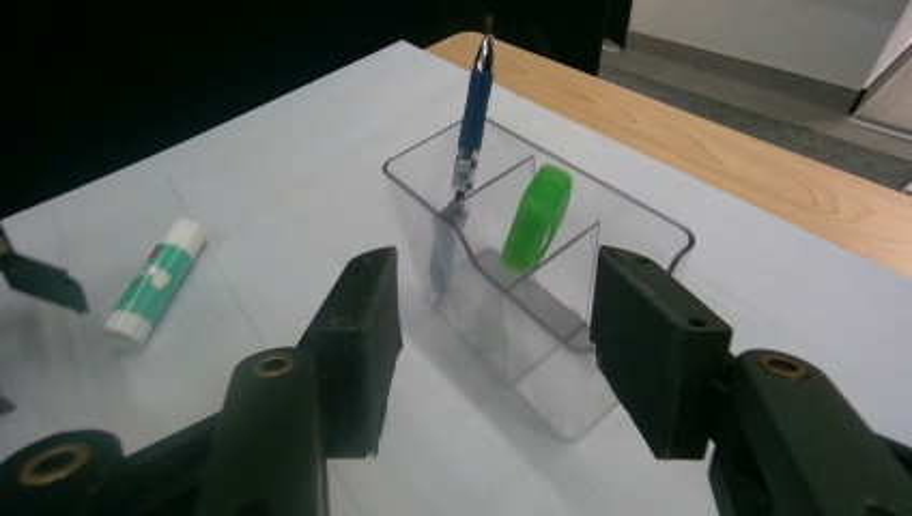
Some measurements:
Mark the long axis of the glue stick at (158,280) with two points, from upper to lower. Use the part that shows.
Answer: (196,223) and (117,342)
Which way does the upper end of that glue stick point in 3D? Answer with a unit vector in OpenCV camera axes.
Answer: (0.09, -0.74, 0.66)
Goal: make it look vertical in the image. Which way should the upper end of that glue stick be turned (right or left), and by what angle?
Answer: turn it left by 33°
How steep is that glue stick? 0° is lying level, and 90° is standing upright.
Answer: 0°
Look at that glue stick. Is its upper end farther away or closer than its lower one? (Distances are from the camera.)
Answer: farther away
